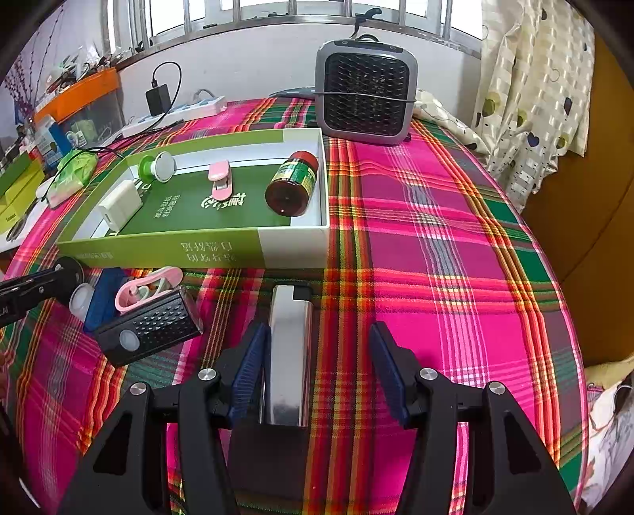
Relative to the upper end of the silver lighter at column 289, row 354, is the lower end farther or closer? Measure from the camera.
Closer.
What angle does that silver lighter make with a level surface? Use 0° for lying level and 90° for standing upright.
4°.
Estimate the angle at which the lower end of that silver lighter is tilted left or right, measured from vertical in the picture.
Left by 2°.
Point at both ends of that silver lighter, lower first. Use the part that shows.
column 287, row 426 and column 293, row 282
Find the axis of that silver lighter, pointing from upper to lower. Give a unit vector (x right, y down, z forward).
(0.00, 0.81, -0.58)
